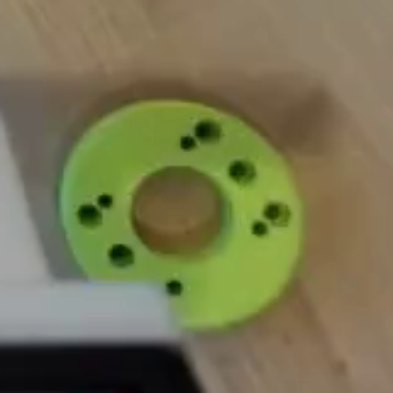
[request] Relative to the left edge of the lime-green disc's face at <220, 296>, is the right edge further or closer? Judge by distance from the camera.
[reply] Further
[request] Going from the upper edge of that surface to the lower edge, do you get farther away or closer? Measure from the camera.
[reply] Farther away
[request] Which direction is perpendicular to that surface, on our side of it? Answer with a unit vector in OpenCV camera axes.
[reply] x=0.20, y=0.12, z=-0.97
